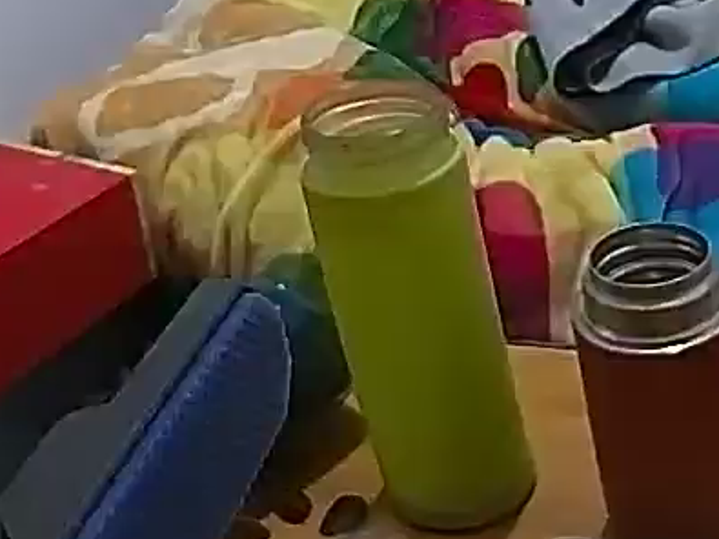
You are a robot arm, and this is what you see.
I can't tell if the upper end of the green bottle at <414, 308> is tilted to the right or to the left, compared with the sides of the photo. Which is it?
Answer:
Left
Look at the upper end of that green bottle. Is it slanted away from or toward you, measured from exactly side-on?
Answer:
Toward
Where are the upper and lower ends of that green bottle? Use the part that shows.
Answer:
<367, 86> and <471, 527>
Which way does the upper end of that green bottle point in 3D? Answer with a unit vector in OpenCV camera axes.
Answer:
[-0.20, -0.86, -0.47]
